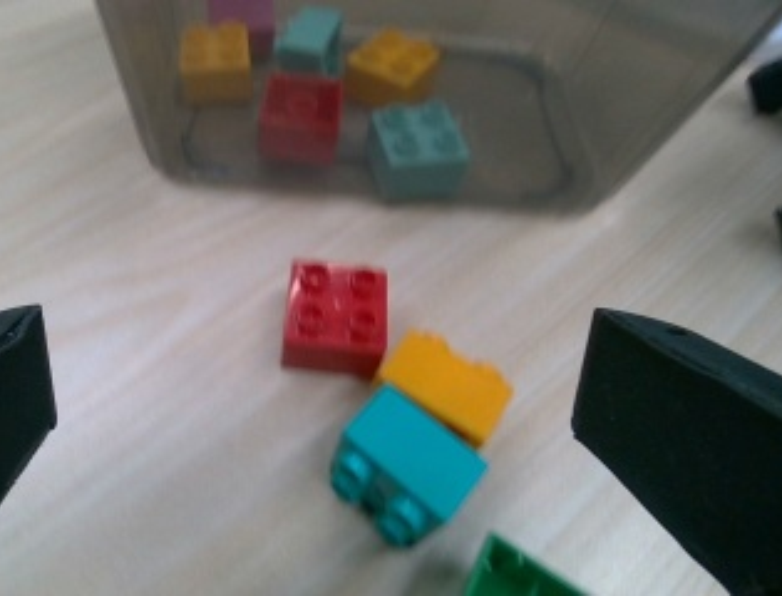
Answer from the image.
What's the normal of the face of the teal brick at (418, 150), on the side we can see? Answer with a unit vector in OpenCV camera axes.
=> [-0.03, 0.88, -0.48]
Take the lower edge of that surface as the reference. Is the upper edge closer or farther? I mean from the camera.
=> closer
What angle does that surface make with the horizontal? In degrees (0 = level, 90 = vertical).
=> 82°
